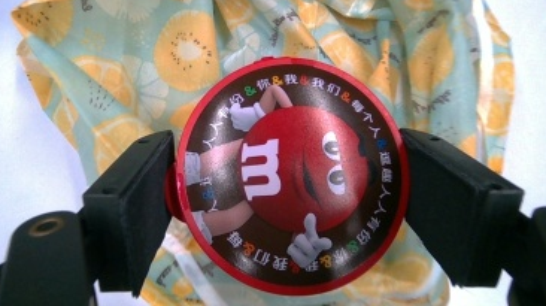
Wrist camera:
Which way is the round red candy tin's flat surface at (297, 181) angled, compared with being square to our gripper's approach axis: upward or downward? Up
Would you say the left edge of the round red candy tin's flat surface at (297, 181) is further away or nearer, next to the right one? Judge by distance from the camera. Nearer
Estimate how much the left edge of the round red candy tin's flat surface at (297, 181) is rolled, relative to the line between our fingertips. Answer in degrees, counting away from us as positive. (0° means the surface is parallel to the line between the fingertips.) -1
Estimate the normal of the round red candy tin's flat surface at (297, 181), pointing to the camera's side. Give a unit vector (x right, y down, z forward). (0.08, -0.04, -1.00)
